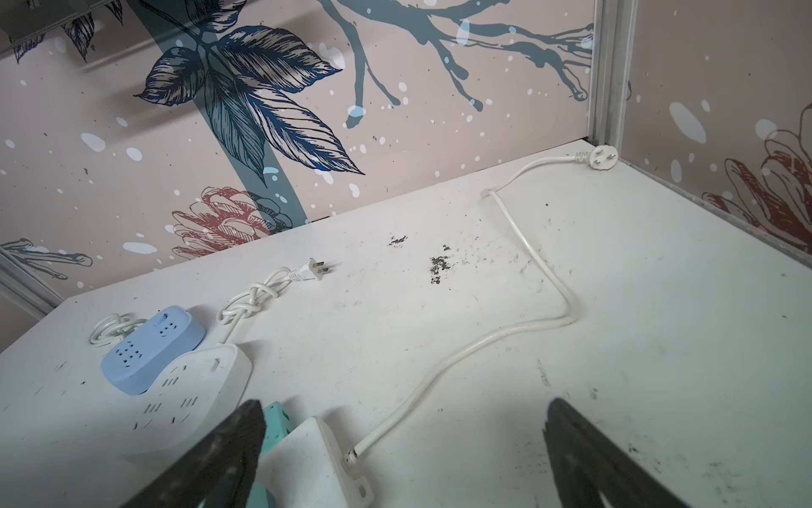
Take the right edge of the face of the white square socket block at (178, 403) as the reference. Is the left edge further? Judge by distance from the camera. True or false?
True.
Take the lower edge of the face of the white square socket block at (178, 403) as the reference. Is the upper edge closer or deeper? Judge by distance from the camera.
Deeper.
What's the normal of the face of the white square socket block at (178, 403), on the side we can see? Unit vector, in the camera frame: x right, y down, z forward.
(-0.28, -0.76, -0.59)
